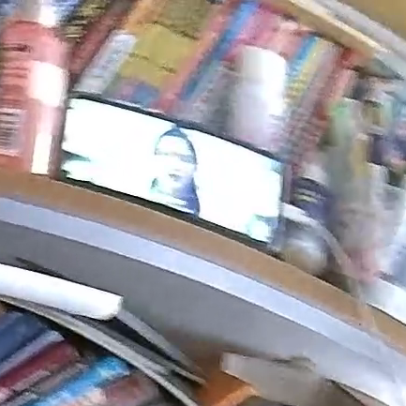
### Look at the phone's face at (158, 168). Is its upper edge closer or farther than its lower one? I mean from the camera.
farther

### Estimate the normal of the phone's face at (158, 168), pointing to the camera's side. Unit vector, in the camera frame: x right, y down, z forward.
x=0.18, y=-0.26, z=-0.95

